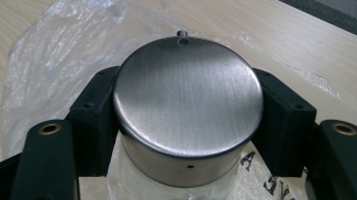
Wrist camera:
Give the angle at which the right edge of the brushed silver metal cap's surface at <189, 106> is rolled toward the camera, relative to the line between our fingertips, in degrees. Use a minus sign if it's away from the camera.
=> -1
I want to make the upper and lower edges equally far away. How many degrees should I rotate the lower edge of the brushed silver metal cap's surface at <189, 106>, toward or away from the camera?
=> Turn it away from the camera by 30 degrees
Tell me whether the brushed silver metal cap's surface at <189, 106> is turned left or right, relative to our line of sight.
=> Right
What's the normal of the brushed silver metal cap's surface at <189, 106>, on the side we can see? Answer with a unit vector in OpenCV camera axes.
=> [0.09, -0.51, -0.85]
